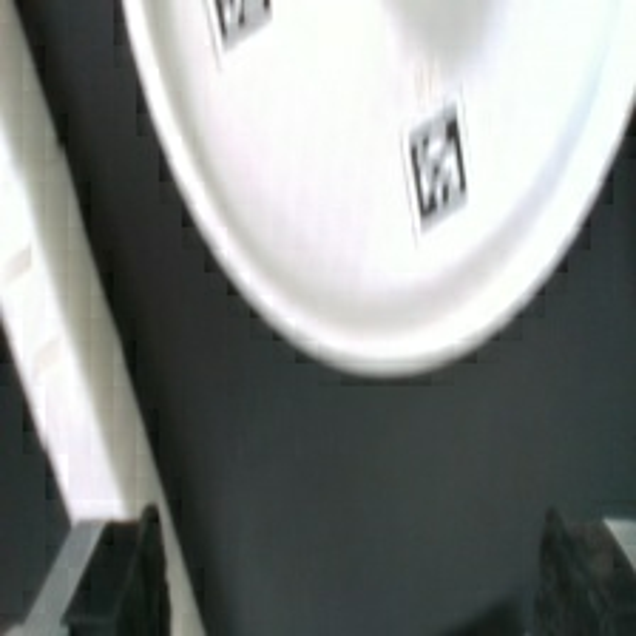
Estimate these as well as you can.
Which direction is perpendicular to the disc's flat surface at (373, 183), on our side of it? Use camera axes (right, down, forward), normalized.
x=0.07, y=0.30, z=-0.95
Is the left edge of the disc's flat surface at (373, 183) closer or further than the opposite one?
closer
